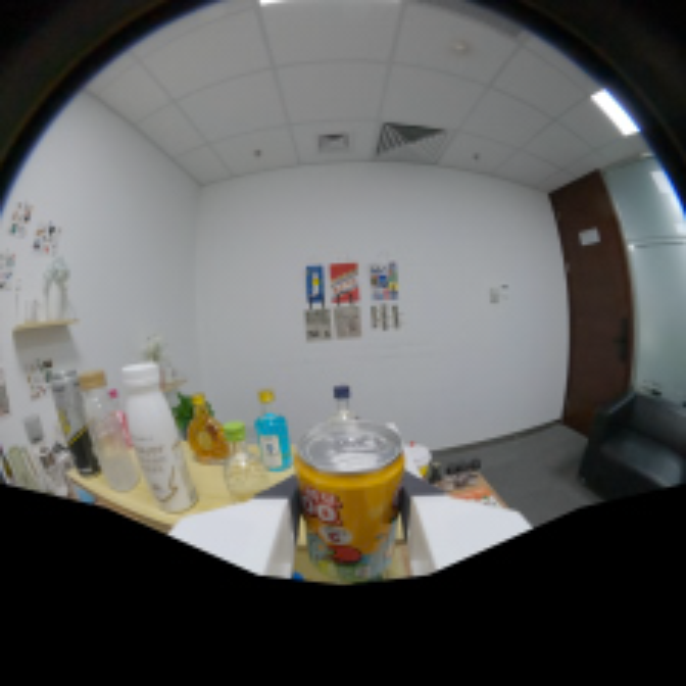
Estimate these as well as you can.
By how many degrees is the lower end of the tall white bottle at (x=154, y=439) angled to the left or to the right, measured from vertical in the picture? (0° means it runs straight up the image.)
16° to the right
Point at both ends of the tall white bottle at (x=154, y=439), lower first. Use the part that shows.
(x=181, y=510) and (x=138, y=364)
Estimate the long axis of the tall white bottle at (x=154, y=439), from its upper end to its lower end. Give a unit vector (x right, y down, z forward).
(0.12, 0.99, 0.03)
